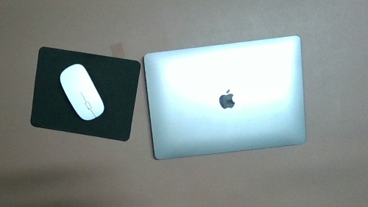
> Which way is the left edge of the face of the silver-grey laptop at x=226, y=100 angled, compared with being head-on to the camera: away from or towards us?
towards us
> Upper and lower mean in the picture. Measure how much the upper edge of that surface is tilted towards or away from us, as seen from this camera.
away from us by 1 degree
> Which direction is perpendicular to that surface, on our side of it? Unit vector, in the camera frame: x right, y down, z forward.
x=0.14, y=-0.02, z=-0.99
